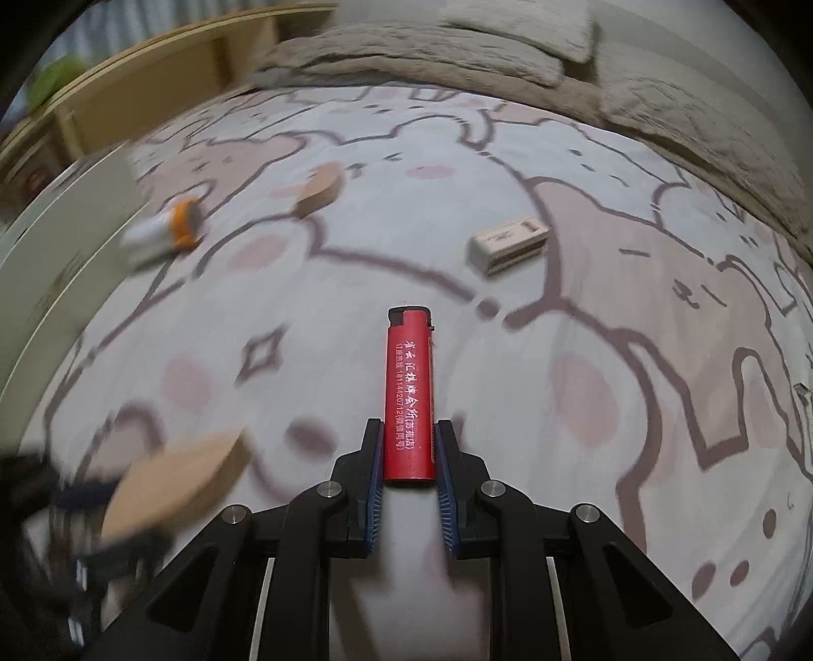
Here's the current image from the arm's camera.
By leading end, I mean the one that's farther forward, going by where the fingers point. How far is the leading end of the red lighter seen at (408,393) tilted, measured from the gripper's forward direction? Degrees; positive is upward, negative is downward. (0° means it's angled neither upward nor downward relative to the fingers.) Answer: 41
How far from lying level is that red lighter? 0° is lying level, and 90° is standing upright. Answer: 0°.
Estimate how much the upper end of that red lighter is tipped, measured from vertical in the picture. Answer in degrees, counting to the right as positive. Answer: -1
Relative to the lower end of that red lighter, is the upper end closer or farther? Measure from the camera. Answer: Farther.
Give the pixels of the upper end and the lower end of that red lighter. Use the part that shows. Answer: (407,306) and (409,480)
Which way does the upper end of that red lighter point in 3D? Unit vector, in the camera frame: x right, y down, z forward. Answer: x=0.00, y=-0.79, z=0.61
